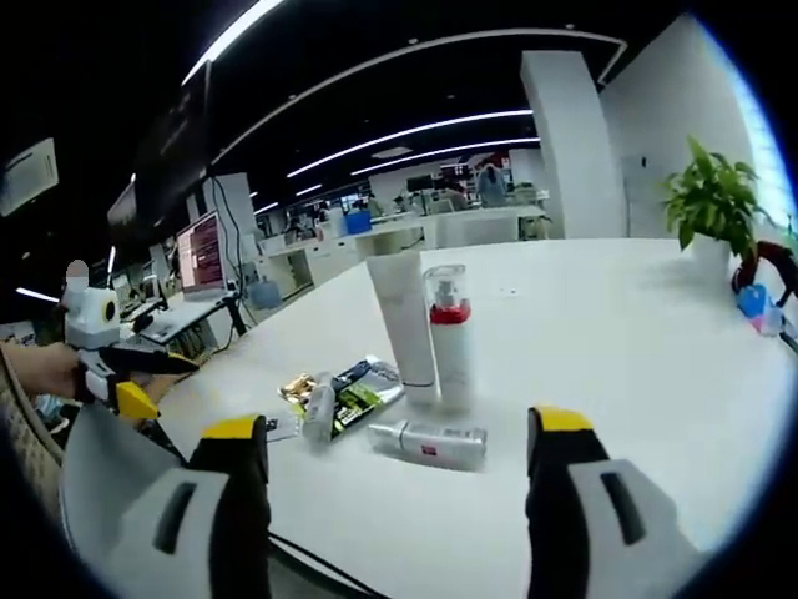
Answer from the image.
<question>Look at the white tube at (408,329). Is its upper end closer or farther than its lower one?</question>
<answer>closer</answer>
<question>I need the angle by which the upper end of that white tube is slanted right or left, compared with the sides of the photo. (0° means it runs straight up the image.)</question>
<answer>14° left</answer>
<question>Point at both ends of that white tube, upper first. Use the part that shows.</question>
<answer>(388,252) and (427,405)</answer>
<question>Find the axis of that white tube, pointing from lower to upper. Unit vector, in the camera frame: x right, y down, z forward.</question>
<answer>x=-0.24, y=-0.93, z=-0.28</answer>
